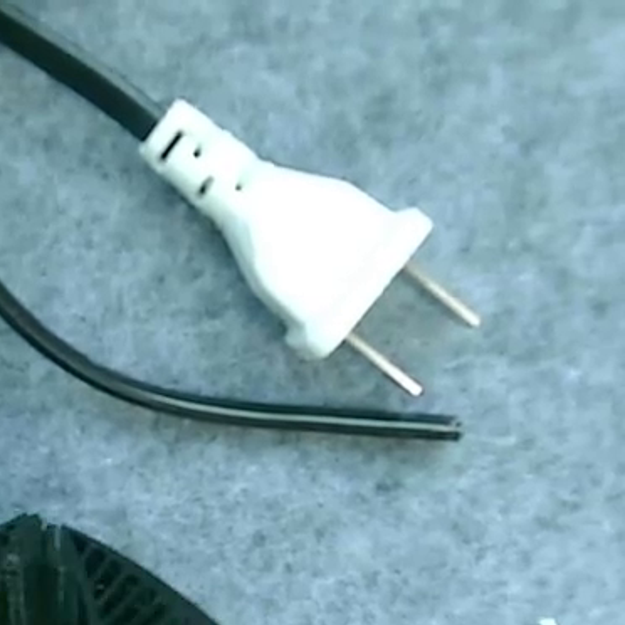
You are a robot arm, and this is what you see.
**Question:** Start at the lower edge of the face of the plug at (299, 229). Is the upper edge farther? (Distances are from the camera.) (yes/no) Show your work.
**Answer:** Normal (right, down, forward): (0.12, -0.15, -0.98)
Result: yes

